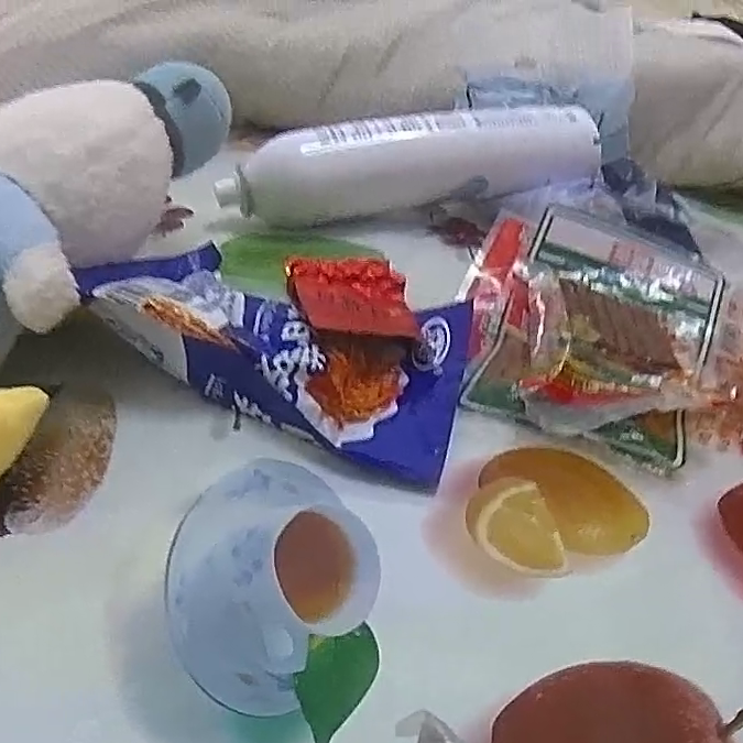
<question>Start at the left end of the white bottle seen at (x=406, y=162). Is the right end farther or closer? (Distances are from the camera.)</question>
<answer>Farther.</answer>
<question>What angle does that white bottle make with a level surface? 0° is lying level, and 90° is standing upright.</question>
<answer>11°.</answer>
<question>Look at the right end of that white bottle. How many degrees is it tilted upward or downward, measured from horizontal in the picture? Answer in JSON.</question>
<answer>{"direction": "up", "degrees": 8}</answer>
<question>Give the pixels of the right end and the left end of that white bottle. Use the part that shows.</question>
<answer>(x=599, y=145) and (x=216, y=199)</answer>
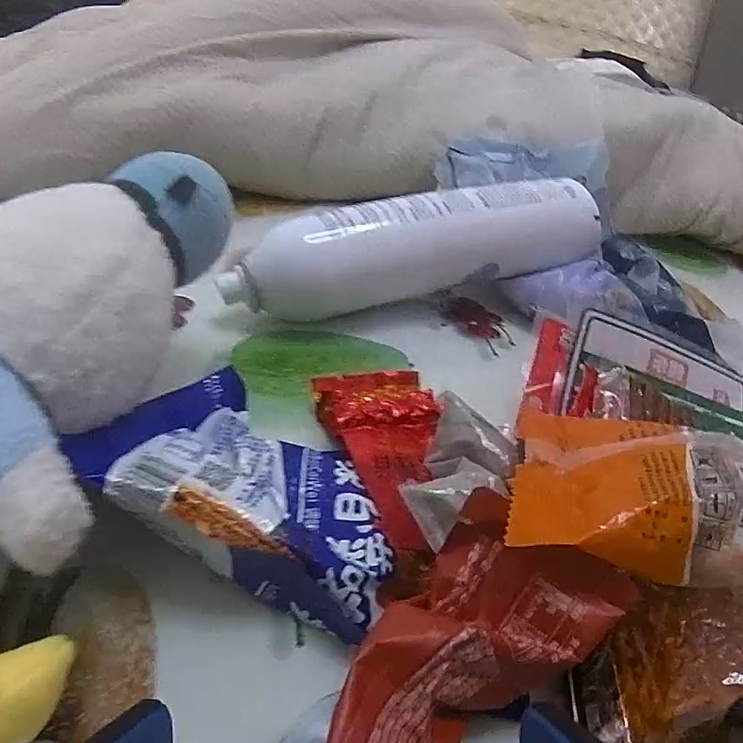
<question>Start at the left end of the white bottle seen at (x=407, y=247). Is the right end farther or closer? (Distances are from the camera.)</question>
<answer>Farther.</answer>
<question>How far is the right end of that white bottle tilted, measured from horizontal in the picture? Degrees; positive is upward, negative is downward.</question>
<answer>12</answer>
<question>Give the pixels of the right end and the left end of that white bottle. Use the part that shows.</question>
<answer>(x=599, y=216) and (x=218, y=295)</answer>
